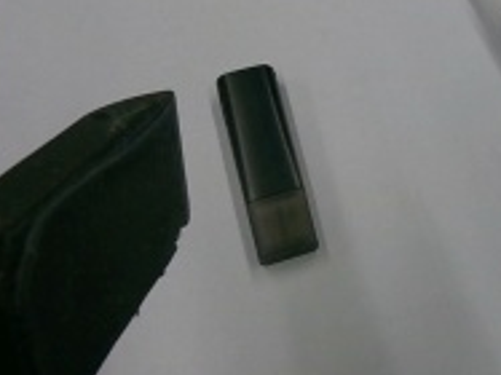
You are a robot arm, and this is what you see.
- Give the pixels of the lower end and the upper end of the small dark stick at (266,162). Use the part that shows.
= (291,257) and (241,69)
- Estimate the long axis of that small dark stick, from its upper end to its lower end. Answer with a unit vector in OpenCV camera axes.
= x=0.23, y=0.87, z=-0.43
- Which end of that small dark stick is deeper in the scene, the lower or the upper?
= upper
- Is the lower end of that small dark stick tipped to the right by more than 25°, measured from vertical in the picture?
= no
